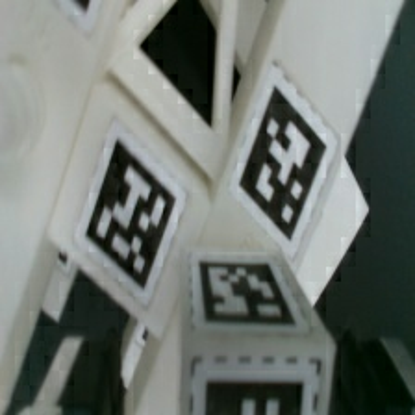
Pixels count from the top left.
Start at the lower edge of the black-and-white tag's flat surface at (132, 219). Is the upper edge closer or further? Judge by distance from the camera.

Closer

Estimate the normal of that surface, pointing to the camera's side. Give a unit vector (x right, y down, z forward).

[0.11, 0.27, -0.96]

